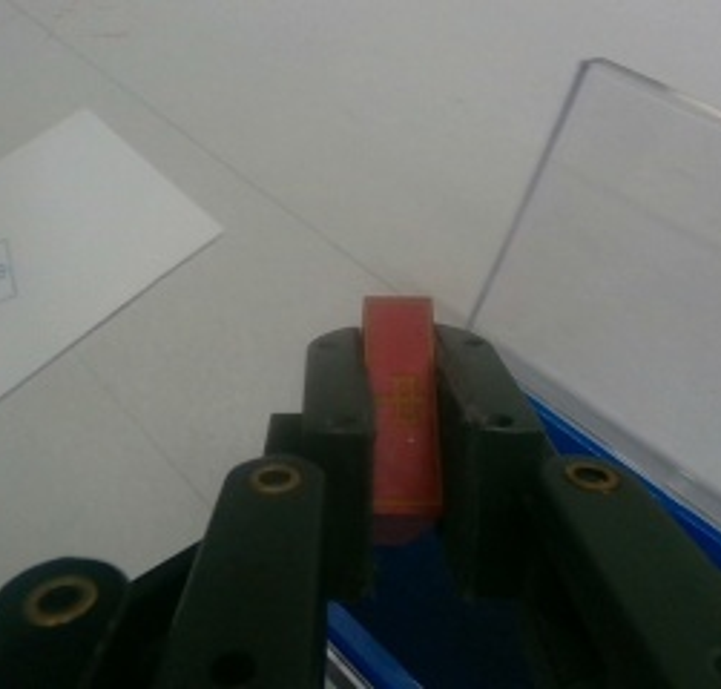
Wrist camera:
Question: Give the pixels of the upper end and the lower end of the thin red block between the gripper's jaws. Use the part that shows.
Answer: (393, 295) and (411, 521)

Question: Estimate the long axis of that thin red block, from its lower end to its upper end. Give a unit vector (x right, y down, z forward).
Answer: x=-0.04, y=-0.86, z=0.50

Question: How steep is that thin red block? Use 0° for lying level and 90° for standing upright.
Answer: 0°

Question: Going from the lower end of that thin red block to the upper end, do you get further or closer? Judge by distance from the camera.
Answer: further

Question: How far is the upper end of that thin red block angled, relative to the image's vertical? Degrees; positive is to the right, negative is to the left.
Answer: -5

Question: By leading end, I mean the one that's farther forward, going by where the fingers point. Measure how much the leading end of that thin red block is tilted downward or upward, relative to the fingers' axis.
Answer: up by 42°

